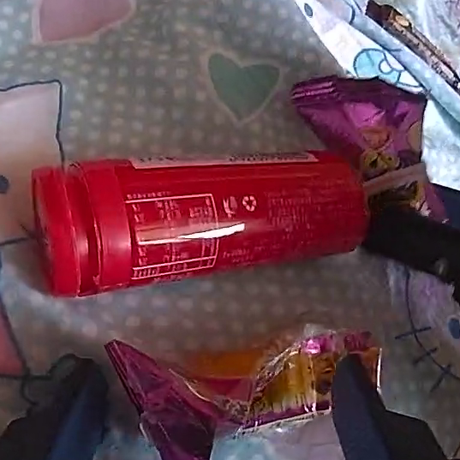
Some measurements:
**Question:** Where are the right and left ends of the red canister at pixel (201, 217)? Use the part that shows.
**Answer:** (366, 202) and (36, 235)

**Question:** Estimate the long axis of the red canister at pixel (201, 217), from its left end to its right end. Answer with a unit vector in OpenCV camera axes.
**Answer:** [0.85, -0.10, 0.52]

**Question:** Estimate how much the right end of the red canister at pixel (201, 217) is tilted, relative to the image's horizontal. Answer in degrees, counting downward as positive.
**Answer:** -6

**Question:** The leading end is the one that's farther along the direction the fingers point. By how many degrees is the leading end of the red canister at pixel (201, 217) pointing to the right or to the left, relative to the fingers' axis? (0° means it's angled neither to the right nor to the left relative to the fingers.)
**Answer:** Right by 61 degrees

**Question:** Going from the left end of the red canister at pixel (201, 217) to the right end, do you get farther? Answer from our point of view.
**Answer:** Yes

